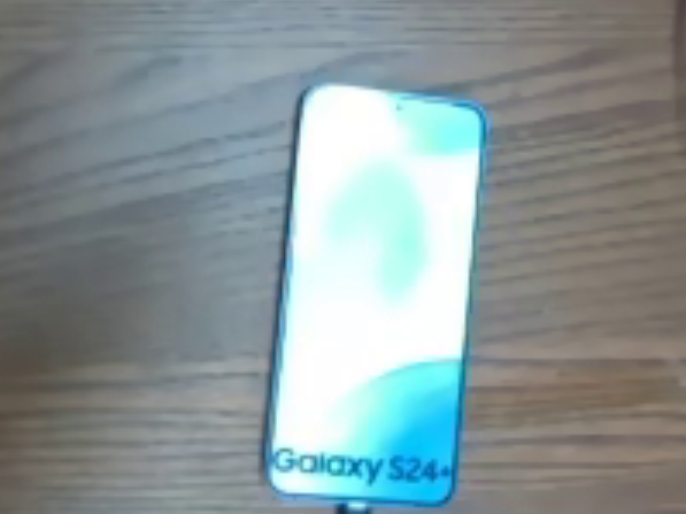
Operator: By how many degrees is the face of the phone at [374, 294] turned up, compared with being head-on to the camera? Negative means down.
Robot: -5
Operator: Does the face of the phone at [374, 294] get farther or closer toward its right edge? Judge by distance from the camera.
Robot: farther
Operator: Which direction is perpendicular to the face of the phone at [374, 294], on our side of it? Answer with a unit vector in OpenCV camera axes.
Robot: x=0.22, y=0.05, z=-0.97
